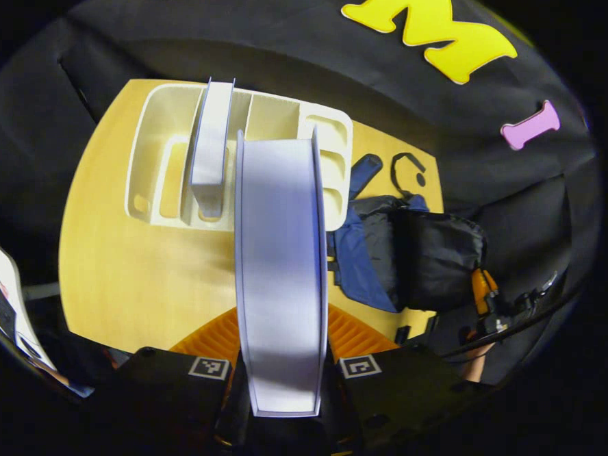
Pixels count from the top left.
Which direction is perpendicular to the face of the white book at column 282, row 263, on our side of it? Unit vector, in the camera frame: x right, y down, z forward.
x=0.16, y=-0.11, z=-0.98
